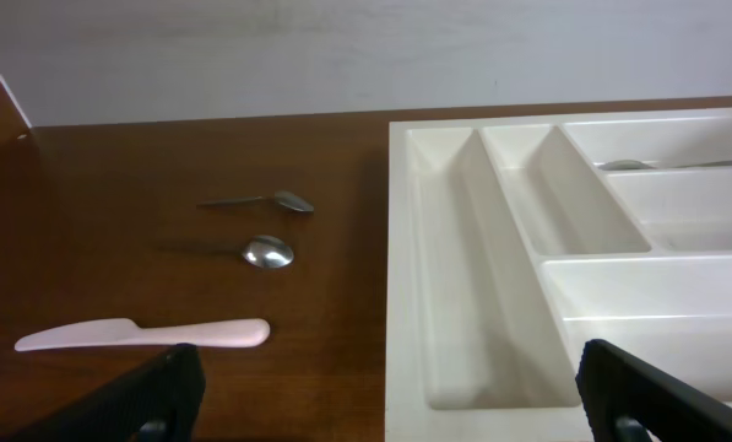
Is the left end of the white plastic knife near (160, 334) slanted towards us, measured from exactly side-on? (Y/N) N
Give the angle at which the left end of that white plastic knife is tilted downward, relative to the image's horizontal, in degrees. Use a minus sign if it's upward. 0
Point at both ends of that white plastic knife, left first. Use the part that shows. (18, 334) and (269, 335)
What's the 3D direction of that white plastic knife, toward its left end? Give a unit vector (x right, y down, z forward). (-0.99, 0.02, 0.13)
